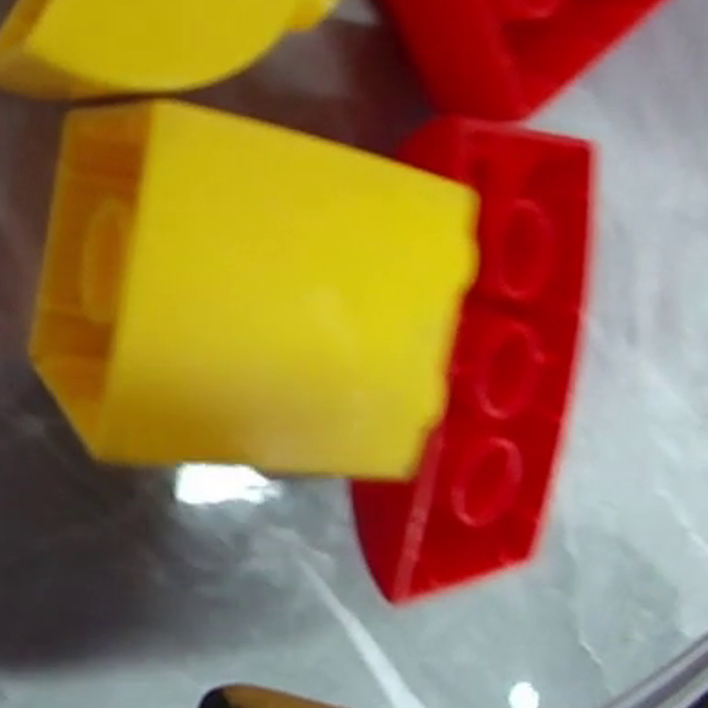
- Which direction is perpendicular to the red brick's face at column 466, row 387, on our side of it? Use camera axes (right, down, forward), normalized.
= (0.55, 0.27, -0.79)
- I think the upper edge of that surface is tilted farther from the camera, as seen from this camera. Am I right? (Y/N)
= N
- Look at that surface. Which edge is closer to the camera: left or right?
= left
